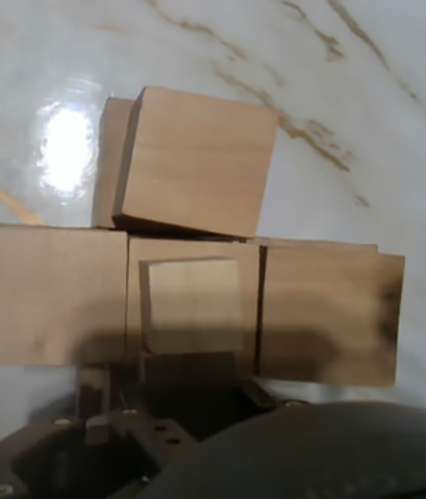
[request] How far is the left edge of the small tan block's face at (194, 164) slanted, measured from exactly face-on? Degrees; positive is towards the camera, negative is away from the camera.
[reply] 12
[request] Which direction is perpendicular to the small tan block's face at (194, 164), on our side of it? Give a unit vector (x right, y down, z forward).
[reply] (0.24, 0.02, -0.97)
